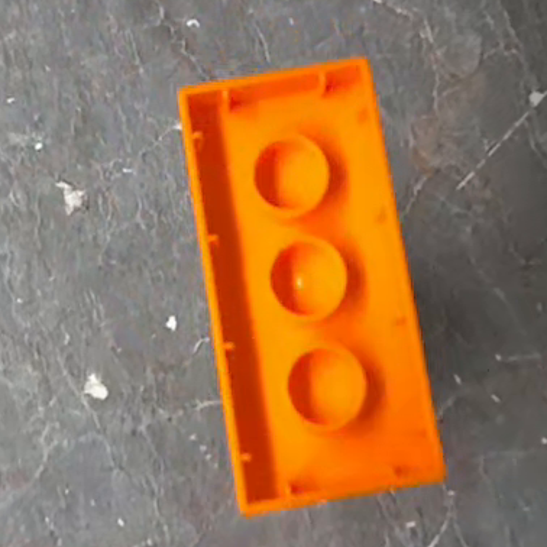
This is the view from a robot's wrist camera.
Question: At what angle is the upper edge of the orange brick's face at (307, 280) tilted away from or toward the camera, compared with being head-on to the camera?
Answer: 7° away from the camera

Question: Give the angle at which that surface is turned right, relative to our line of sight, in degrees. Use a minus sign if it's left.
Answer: 2

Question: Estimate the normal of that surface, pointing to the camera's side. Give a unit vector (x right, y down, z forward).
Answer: x=0.00, y=-0.13, z=-0.99

